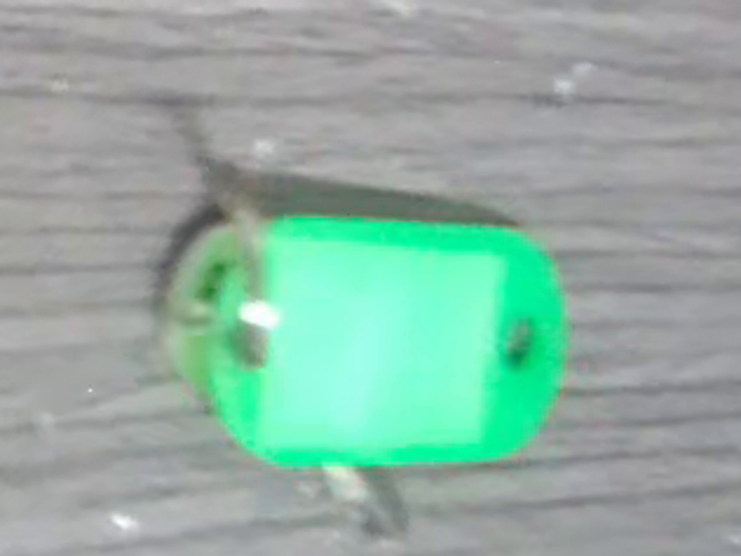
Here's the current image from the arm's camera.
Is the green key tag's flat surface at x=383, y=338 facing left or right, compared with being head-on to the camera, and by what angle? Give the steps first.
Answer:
Normal (right, down, forward): x=0.76, y=0.17, z=-0.62
Result: right by 51 deg
